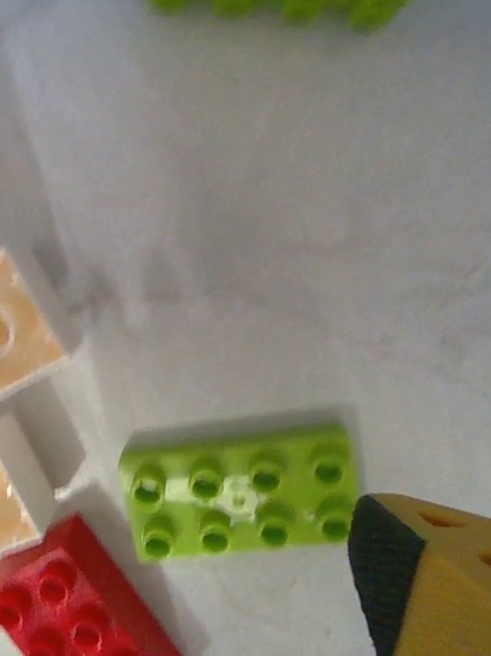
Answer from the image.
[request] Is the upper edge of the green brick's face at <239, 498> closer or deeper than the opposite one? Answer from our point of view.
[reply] Closer.
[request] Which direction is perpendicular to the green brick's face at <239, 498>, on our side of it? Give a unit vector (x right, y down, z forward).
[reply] [0.05, 0.10, -0.99]
